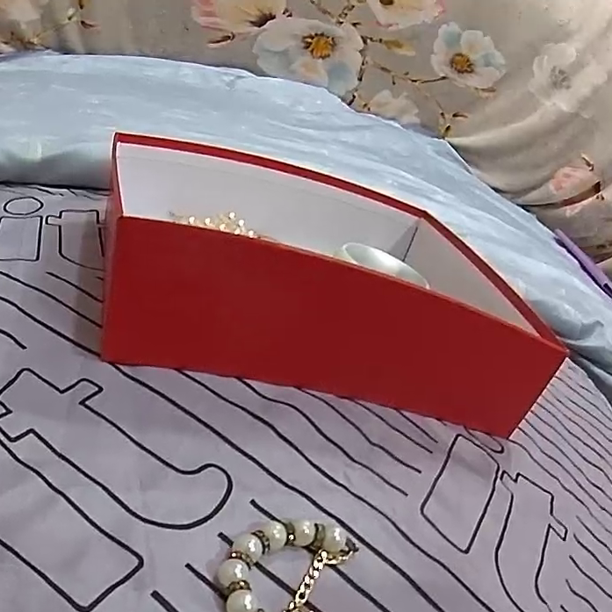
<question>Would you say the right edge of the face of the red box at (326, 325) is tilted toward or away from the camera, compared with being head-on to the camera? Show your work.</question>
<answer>Normal (right, down, forward): x=0.24, y=0.52, z=-0.82
Result: Away from the camera</answer>
